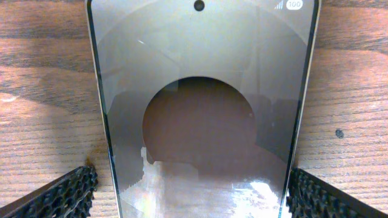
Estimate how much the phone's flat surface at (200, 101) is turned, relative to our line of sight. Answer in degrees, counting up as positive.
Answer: -17
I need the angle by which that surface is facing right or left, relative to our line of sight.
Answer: left by 1 degree
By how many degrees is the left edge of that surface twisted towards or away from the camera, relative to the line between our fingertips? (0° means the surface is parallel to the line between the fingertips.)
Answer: away by 2 degrees
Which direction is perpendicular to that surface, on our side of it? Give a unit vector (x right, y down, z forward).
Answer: (-0.05, 0.33, -0.94)
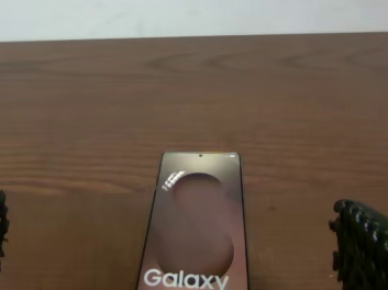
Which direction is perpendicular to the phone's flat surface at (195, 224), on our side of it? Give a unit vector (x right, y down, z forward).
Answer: (-0.06, -0.76, -0.65)
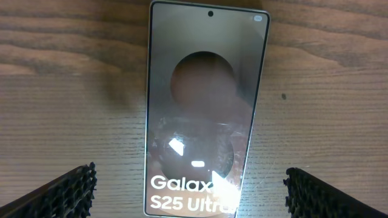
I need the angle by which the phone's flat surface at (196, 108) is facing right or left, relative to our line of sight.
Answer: right by 1 degree
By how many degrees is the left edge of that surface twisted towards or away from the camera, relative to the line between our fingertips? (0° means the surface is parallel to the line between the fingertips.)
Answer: towards by 1 degree
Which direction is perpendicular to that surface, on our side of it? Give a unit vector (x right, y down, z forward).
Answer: (0.01, 0.25, -0.97)
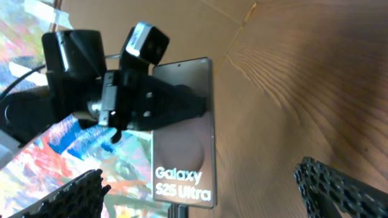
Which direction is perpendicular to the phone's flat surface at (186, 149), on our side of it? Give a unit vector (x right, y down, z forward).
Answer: (-0.42, -0.06, -0.90)
